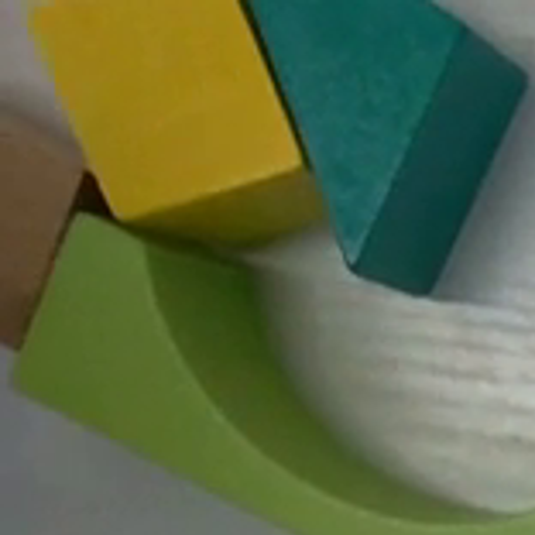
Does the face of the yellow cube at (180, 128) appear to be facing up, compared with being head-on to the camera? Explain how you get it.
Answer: Normal (right, down, forward): [-0.44, -0.10, -0.89]
Result: yes
